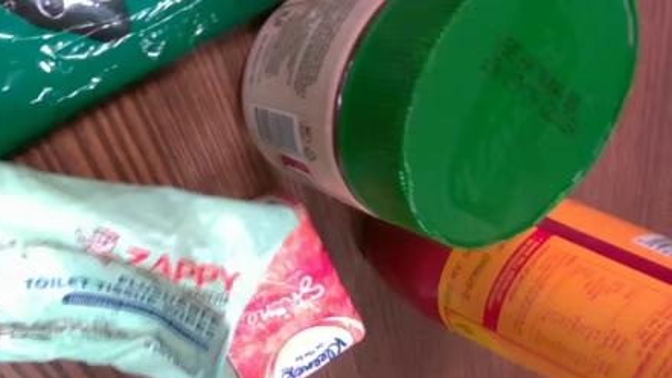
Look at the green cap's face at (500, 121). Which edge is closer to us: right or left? The left edge
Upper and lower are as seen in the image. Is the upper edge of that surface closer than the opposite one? Yep
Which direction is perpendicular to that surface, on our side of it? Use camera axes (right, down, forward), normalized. [0.56, 0.27, -0.78]
